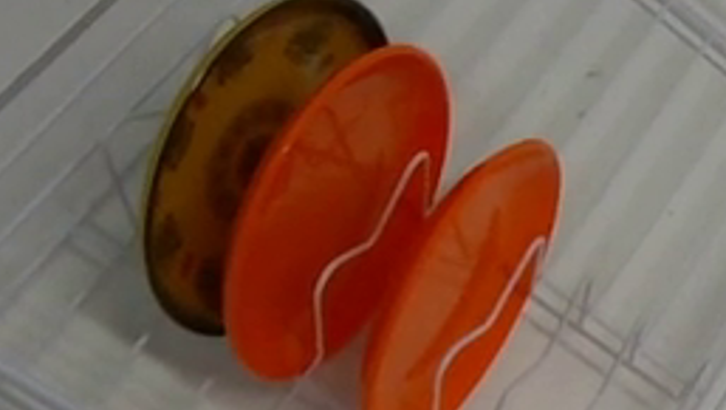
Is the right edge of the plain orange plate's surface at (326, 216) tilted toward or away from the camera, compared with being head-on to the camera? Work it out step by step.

Normal (right, down, forward): [0.80, 0.37, -0.48]
Result: away from the camera

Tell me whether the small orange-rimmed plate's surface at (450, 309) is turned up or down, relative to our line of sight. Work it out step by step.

Normal (right, down, forward): [0.72, 0.32, -0.61]
Result: down

